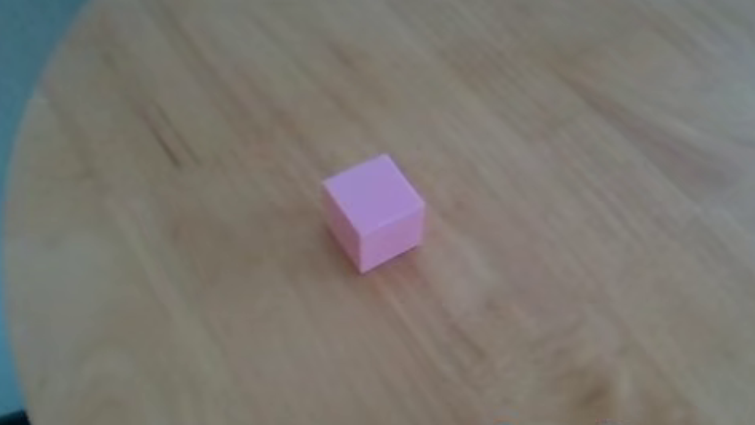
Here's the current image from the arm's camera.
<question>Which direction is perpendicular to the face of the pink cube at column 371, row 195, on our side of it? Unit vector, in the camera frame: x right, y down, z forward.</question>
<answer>(0.00, -0.55, -0.83)</answer>
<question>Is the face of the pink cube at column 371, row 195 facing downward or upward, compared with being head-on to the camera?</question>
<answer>up</answer>
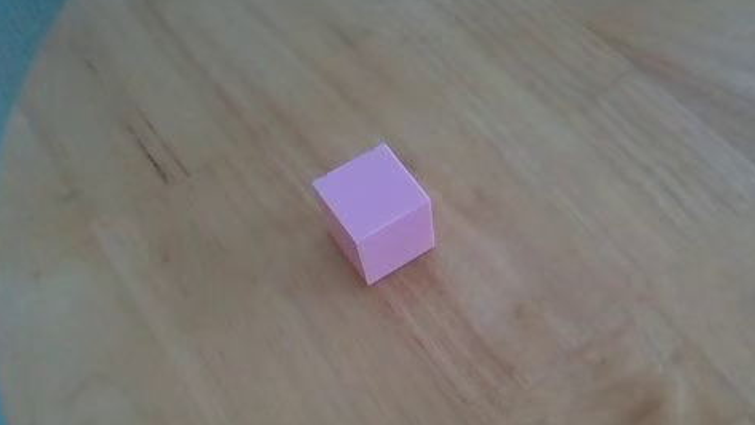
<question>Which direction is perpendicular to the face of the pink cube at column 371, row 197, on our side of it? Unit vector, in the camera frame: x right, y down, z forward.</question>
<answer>(-0.13, -0.55, -0.82)</answer>
